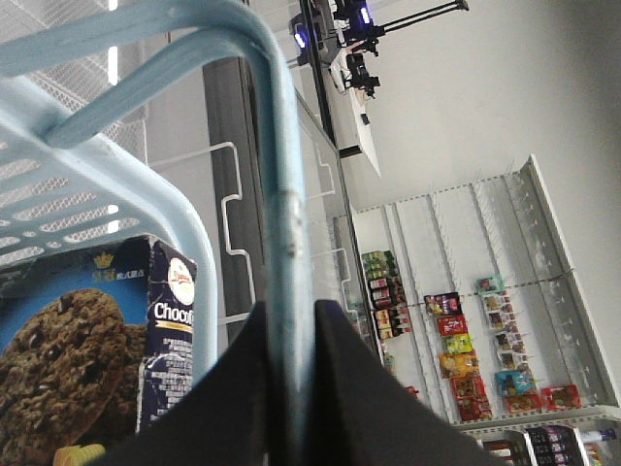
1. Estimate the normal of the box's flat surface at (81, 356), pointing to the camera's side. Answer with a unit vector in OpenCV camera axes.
x=-0.17, y=-0.37, z=-0.91
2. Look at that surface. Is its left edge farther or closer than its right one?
Farther
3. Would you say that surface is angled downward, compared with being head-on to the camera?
No
